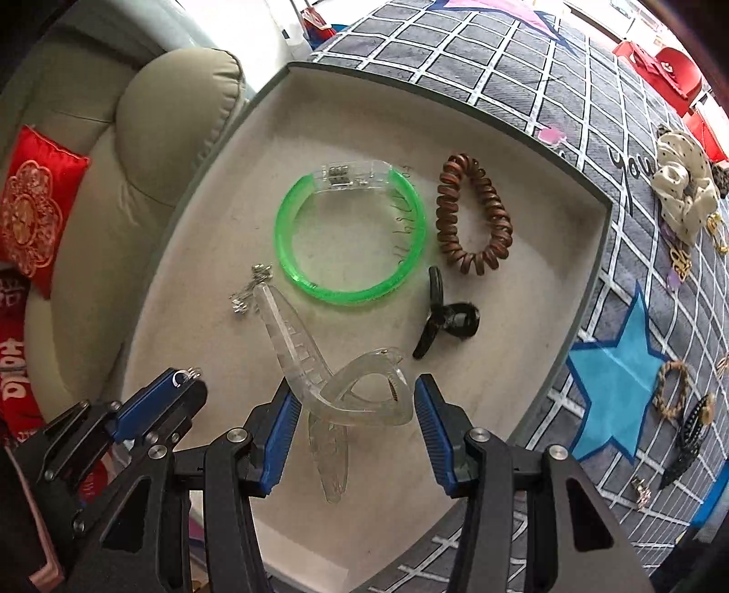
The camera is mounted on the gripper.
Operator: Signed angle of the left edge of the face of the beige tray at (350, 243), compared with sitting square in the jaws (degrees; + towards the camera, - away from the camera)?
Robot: -10
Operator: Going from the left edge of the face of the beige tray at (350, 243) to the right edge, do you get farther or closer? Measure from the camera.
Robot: closer
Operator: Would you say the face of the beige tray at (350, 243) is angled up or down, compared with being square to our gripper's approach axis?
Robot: up
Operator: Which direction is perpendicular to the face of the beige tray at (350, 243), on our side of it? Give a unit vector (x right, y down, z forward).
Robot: (-0.14, -0.07, -0.99)
